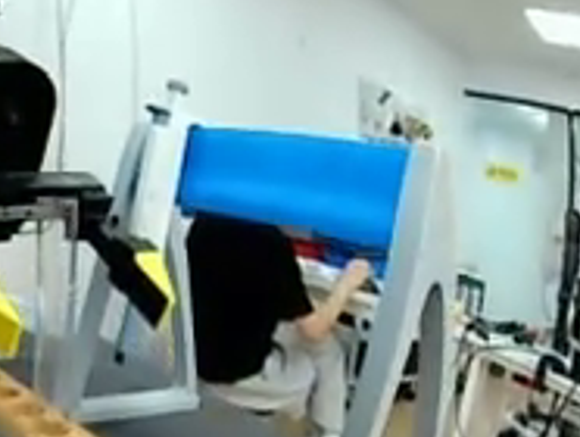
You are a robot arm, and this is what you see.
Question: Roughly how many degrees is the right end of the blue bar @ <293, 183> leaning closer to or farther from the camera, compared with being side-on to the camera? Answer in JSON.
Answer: {"direction": "closer", "degrees": 40}

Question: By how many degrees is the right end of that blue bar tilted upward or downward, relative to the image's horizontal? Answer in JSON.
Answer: {"direction": "down", "degrees": 10}

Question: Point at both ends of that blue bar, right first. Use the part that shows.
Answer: <405, 207> and <179, 166>

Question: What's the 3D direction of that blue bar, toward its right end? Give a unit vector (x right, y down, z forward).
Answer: (0.77, 0.13, -0.62)

